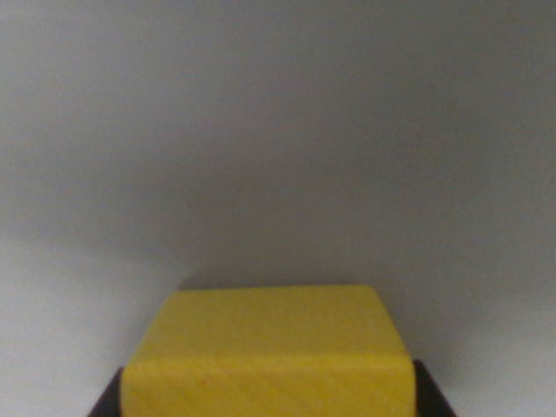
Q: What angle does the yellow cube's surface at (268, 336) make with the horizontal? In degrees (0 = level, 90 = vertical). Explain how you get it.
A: Normal (right, down, forward): [-0.02, -0.98, -0.19]
Up: [-0.01, 0.16, -0.99]
Result: 88 degrees
